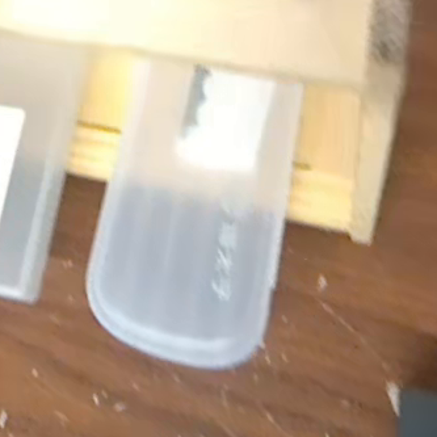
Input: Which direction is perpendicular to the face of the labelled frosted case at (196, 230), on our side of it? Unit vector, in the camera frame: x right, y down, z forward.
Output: [-0.12, -0.20, -0.97]
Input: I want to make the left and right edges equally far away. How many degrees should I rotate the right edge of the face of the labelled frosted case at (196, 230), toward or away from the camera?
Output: turn it away from the camera by 8°
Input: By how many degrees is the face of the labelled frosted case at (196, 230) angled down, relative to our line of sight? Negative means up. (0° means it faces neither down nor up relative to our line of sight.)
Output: -11
